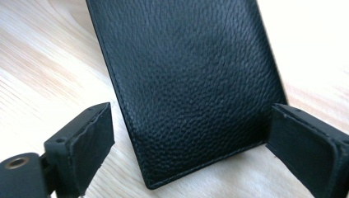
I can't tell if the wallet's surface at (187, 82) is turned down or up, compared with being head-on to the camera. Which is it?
up

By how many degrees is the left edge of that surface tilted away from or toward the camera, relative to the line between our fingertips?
toward by 3°

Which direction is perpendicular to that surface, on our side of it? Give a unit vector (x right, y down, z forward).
(0.06, -0.15, -0.99)

